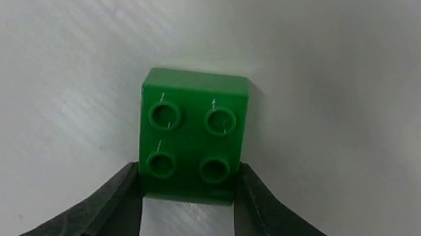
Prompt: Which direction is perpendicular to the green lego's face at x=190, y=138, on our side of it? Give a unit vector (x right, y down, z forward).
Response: x=-0.03, y=0.38, z=-0.92

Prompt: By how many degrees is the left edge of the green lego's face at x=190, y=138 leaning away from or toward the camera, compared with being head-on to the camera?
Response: away by 5°

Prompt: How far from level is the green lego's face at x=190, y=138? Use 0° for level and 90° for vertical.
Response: 2°

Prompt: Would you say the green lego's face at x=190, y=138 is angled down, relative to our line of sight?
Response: yes

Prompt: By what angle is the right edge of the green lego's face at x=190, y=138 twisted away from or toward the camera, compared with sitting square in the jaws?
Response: toward by 2°

